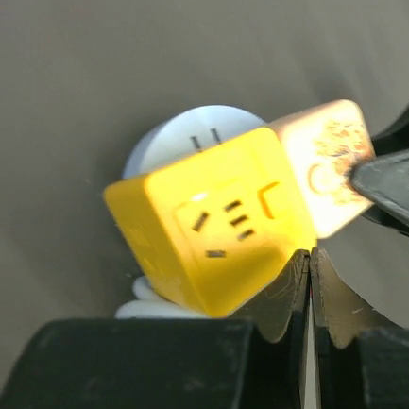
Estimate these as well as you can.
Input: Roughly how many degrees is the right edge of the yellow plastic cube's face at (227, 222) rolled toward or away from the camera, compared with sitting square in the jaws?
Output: 37 deg away from the camera
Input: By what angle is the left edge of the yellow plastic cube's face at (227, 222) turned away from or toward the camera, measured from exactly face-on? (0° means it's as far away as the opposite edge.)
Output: 24 deg toward the camera
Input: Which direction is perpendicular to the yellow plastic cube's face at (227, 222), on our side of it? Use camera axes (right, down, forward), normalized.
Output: [0.35, -0.06, -0.94]
